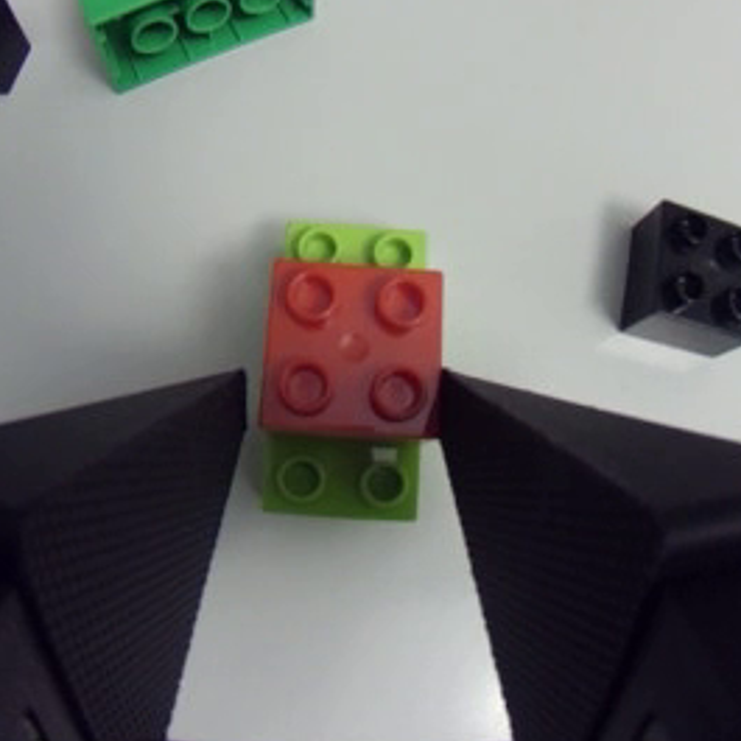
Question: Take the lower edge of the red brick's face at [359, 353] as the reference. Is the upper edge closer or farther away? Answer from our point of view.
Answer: Farther away

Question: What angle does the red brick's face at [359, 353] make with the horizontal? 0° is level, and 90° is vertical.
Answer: 3 degrees

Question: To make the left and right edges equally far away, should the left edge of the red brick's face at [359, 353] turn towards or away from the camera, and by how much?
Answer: Turn it 4 degrees away from the camera

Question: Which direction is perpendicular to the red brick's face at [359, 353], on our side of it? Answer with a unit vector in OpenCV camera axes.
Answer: (0.09, -0.12, -0.99)

